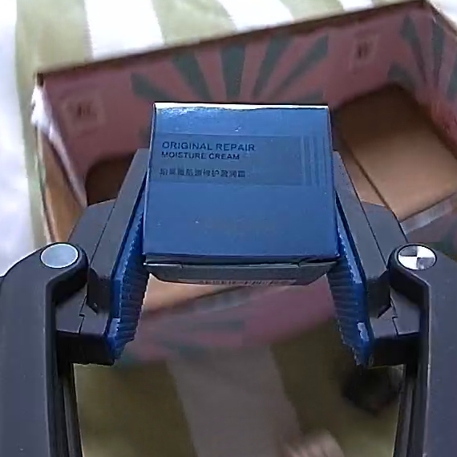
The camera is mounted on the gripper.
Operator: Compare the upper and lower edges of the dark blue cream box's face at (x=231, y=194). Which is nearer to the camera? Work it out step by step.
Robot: Normal (right, down, forward): (0.01, -0.14, -0.99)
Result: Lower
